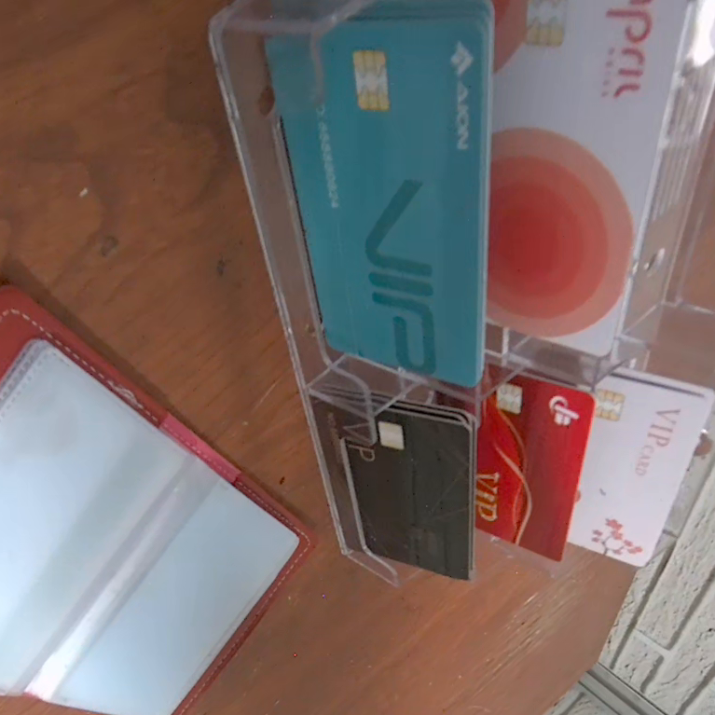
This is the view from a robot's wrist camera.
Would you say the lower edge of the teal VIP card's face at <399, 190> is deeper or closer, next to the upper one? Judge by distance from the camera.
deeper

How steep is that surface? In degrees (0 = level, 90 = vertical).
72°

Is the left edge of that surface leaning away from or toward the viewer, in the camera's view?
away

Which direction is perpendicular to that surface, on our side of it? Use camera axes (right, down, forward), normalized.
[-0.49, 0.61, -0.62]

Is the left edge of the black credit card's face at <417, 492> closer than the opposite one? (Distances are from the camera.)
no

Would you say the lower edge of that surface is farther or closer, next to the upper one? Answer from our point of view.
farther

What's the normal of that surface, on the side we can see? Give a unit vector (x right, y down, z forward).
[-0.39, 0.64, -0.67]

